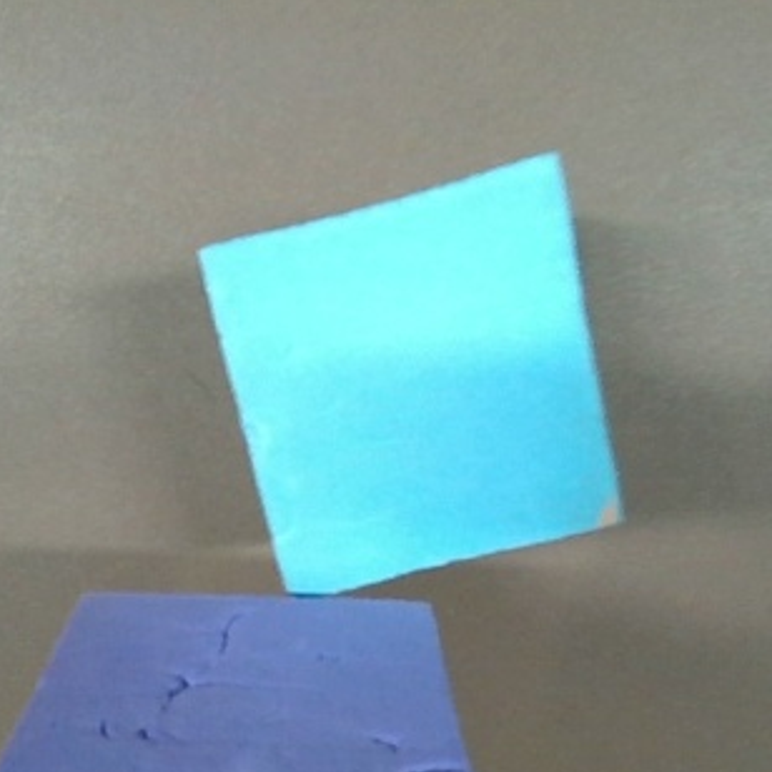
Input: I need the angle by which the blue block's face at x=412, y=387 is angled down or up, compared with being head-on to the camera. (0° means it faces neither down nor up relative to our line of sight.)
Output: down by 4°
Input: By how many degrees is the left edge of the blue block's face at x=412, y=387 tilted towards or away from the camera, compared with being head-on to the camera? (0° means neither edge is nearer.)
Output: towards by 4°
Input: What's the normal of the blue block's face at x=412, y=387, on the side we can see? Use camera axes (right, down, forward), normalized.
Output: [0.05, 0.07, -1.00]
